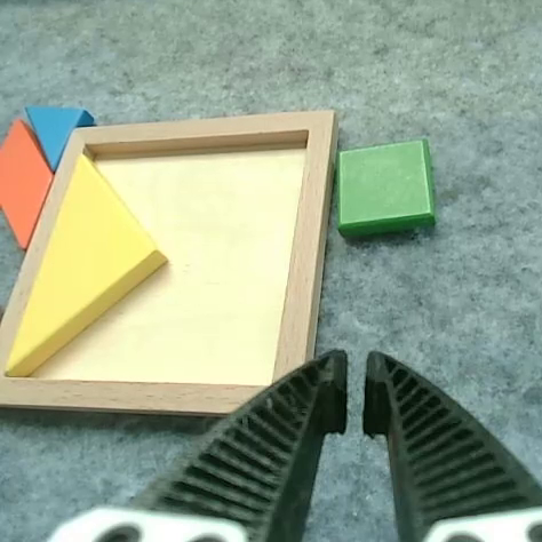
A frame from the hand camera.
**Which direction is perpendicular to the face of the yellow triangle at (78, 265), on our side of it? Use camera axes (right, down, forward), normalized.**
[-0.36, -0.40, -0.84]

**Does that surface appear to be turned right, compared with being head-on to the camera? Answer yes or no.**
No.

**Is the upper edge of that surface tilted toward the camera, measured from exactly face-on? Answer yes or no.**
No.

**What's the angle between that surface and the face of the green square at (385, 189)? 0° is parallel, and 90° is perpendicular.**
1°.

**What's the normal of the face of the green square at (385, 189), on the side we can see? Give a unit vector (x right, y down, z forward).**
[-0.37, -0.40, -0.84]

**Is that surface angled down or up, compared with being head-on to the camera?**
Up.

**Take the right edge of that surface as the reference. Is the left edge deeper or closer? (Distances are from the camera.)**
Deeper.

